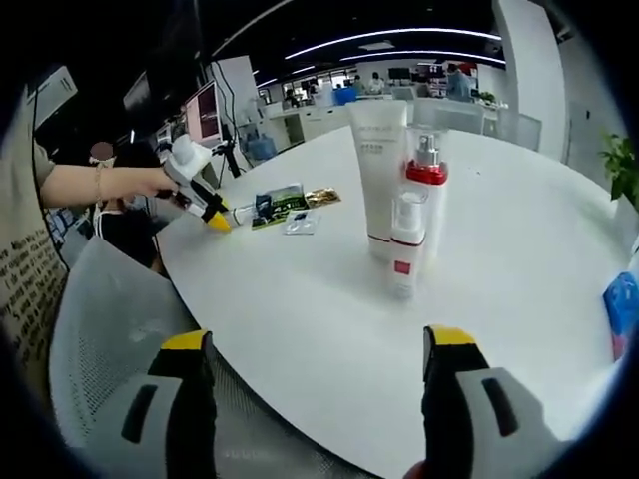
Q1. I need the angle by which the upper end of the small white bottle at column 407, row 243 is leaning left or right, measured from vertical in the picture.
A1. right by 7 deg

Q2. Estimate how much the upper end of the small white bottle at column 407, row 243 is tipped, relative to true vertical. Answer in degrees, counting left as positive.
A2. -2

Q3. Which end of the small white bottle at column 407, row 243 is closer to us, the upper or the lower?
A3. upper

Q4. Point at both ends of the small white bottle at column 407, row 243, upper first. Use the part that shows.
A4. column 412, row 188 and column 398, row 296

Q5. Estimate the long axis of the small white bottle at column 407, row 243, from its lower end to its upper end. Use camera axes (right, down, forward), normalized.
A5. (-0.13, -0.83, -0.55)

